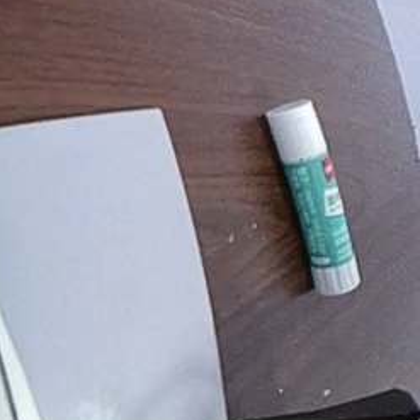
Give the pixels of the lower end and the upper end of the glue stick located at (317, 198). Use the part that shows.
(338, 294) and (289, 103)
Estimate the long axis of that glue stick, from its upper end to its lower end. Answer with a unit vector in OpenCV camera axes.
[0.29, 0.93, 0.22]
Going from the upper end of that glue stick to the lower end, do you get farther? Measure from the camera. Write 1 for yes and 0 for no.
1
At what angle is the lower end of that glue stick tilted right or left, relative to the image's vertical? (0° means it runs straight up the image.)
15° right
